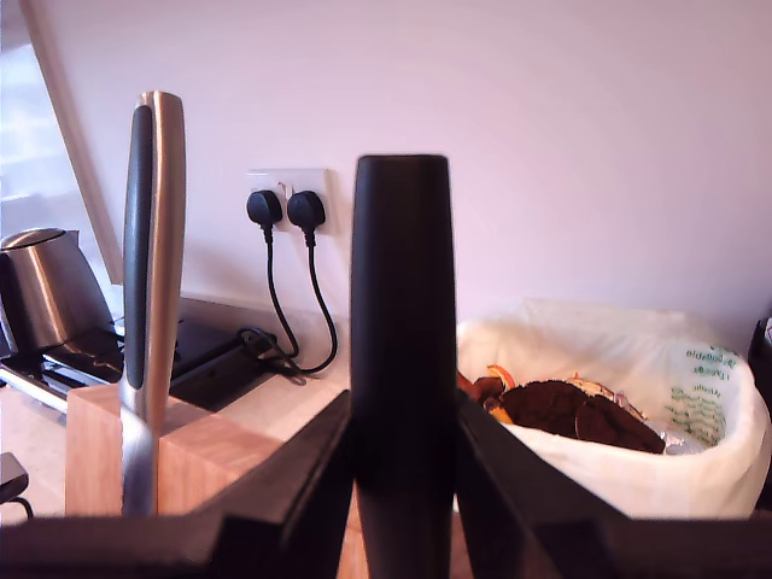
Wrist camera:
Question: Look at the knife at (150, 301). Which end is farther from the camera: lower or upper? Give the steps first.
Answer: Ends: upper (159, 91); lower (140, 515)
Axis, lower to upper (right, down, forward): [0.11, -0.98, -0.15]
Result: the lower end

